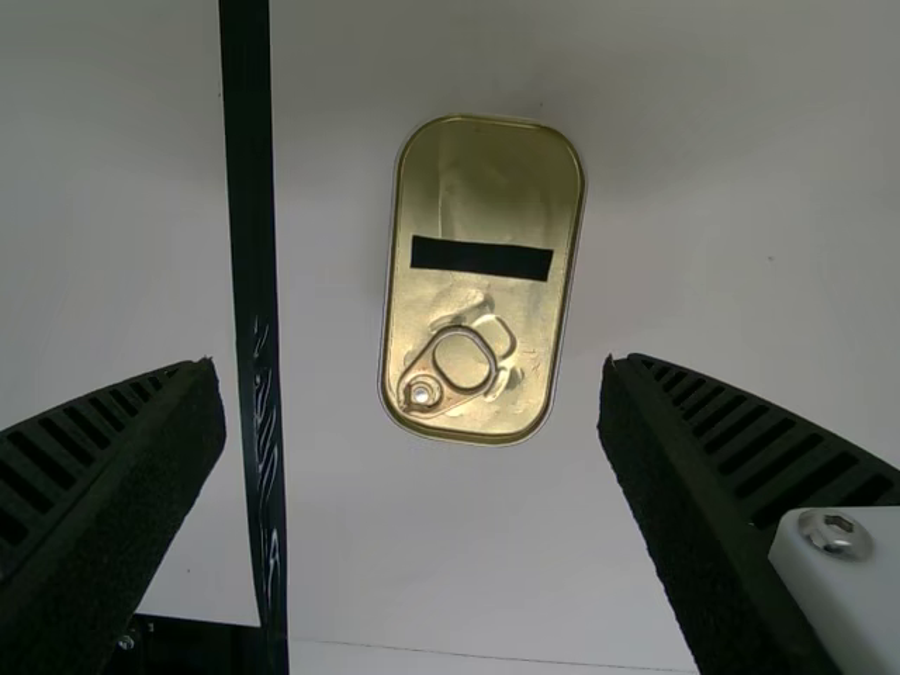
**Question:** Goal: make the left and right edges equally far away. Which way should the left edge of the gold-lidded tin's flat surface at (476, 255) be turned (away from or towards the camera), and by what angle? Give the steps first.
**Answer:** Normal (right, down, forward): (-0.08, 0.24, -0.97)
Result: Turn it towards the camera by 2°

